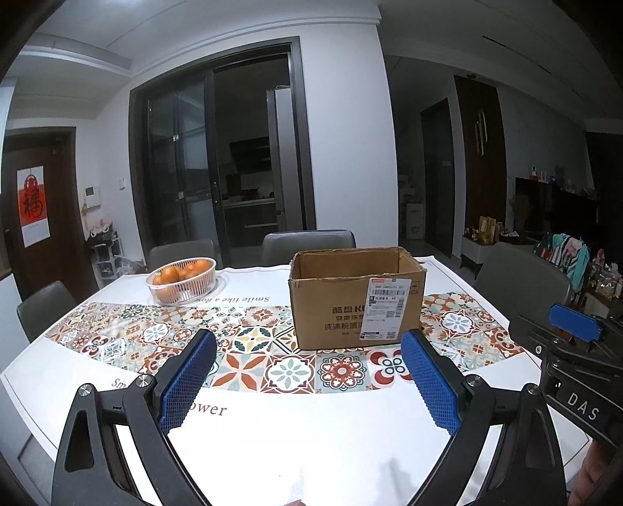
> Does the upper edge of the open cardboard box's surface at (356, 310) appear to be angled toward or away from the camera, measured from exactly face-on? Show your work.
Normal (right, down, forward): [-0.03, 0.32, -0.95]
Result: toward the camera
